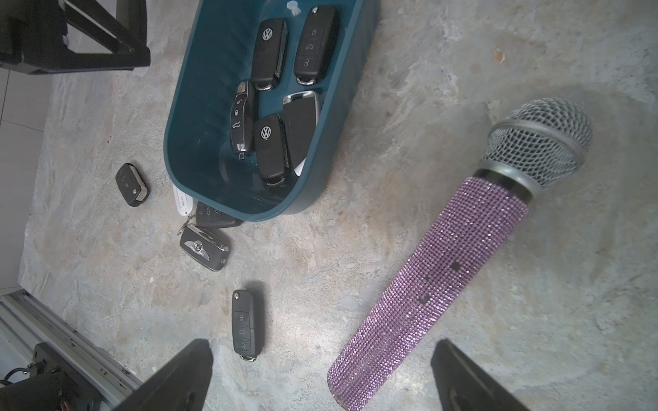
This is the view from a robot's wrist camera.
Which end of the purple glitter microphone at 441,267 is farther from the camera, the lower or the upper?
lower
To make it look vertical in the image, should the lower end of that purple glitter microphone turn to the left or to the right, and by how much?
turn it right by 39 degrees
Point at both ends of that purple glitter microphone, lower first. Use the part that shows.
335,400 and 572,102
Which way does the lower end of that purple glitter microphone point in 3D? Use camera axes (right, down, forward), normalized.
[-0.54, 0.82, 0.18]
